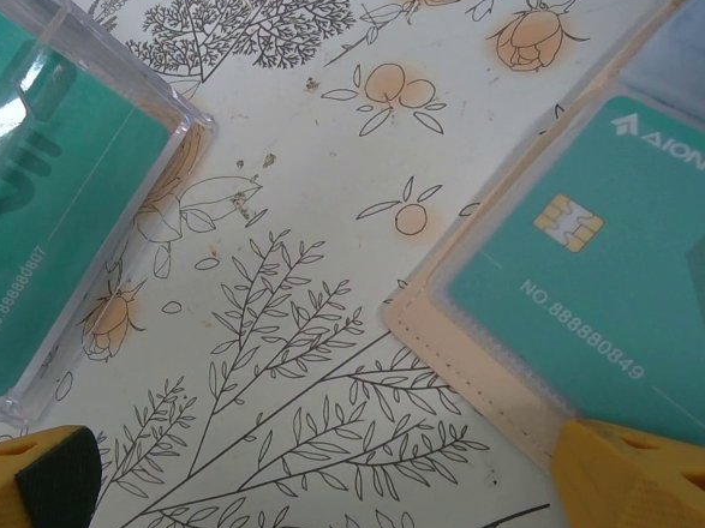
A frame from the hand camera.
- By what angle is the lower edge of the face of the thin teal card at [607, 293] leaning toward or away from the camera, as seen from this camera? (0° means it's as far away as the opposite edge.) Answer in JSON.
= {"direction": "toward", "degrees": 14}
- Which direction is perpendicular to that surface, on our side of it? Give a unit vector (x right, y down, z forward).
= x=-0.26, y=-0.29, z=-0.92
